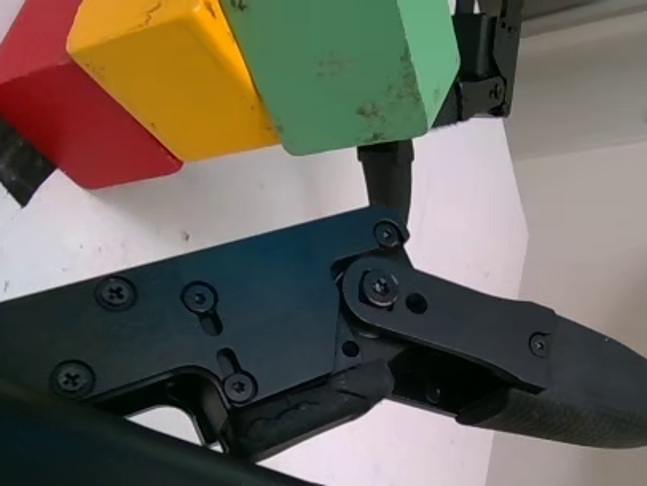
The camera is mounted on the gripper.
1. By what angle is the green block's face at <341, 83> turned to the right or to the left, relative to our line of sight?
To the left by 10°
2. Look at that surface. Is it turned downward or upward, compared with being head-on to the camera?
Downward
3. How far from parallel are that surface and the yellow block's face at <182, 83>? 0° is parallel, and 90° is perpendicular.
14°
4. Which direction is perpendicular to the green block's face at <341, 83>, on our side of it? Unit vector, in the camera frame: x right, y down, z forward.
x=-0.16, y=0.70, z=-0.69
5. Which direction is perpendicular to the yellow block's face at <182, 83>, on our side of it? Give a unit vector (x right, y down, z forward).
x=-0.18, y=0.85, z=-0.49
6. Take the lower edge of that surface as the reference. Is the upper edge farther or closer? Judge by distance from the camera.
Closer
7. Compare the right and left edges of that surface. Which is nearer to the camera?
The right edge
